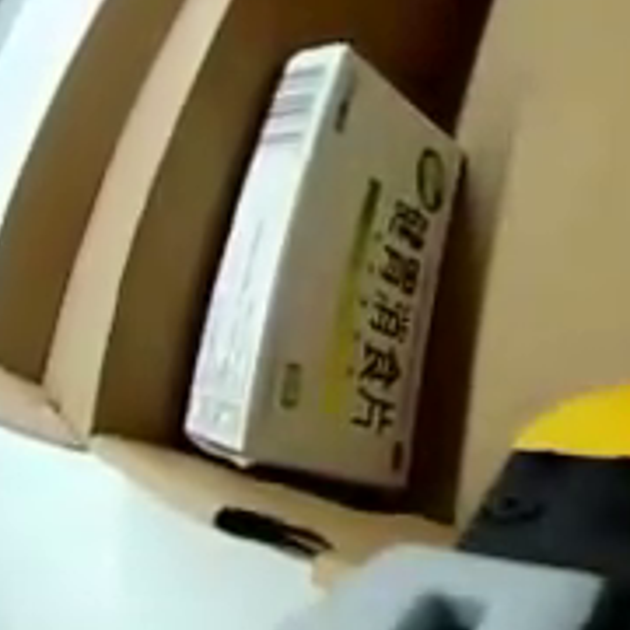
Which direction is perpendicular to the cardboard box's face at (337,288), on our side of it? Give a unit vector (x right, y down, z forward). (0.65, 0.06, -0.76)
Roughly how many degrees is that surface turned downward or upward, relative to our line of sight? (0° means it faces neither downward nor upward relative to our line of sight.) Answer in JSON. {"direction": "down", "degrees": 3}
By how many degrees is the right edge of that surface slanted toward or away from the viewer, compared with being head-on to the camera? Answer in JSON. {"direction": "away", "degrees": 42}
